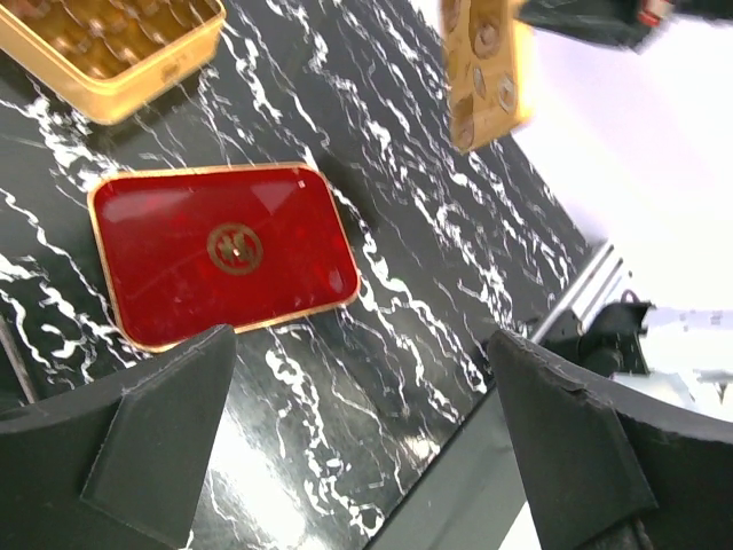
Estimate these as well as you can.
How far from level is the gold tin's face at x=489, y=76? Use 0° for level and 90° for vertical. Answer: 76 deg
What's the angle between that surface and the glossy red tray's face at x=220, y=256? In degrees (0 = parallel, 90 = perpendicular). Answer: 76 deg
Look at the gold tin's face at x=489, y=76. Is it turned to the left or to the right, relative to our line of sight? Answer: left
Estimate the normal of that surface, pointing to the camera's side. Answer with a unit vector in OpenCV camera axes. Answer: (-0.65, 0.19, -0.74)
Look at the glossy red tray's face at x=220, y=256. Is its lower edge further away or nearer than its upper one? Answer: nearer
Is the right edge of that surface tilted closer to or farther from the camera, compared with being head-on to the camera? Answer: farther
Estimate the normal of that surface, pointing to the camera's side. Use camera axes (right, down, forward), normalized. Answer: (0.48, -0.31, -0.82)
